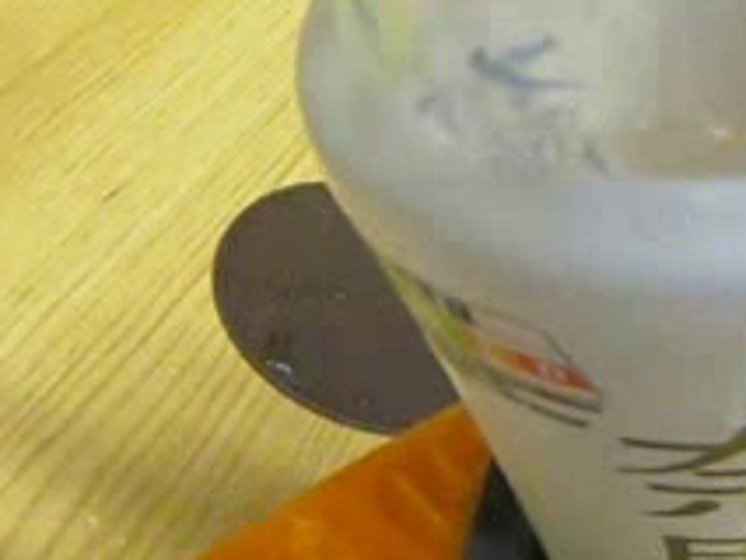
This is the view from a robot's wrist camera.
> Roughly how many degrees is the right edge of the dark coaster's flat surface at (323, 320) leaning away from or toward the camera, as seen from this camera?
15 degrees away
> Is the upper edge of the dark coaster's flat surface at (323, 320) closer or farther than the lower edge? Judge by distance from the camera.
Farther
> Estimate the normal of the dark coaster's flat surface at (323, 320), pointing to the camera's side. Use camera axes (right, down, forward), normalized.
x=0.26, y=-0.54, z=-0.80
